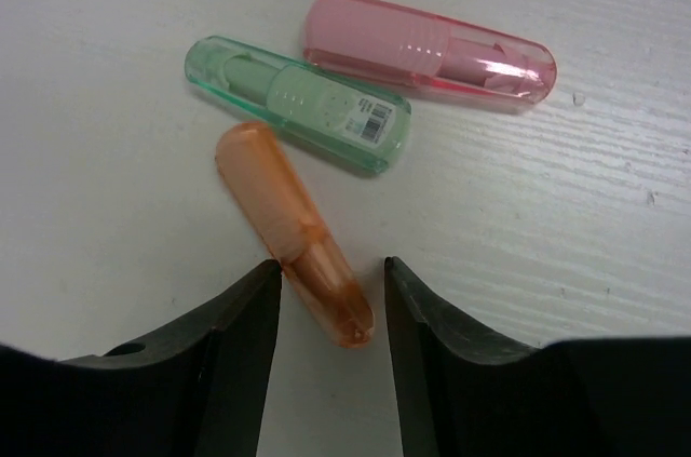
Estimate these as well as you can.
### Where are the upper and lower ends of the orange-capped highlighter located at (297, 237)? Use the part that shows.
(231, 128) and (363, 345)

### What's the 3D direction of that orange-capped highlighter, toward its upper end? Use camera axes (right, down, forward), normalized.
x=-0.53, y=-0.85, z=0.04

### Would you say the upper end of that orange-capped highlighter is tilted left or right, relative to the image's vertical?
left

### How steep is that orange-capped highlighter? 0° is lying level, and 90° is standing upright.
1 deg

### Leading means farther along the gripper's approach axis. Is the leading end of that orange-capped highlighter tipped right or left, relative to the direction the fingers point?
left

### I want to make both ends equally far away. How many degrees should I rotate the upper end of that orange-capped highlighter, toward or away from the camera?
turn it 5 deg toward the camera

